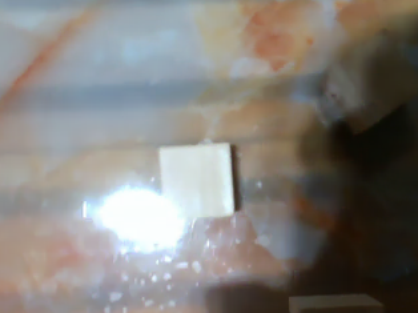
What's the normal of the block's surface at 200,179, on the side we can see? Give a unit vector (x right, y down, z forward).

(-0.04, -0.06, -1.00)

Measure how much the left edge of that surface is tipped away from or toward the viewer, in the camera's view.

Away by 3 degrees

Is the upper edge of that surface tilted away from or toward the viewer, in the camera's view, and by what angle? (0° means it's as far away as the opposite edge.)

Away by 1 degree

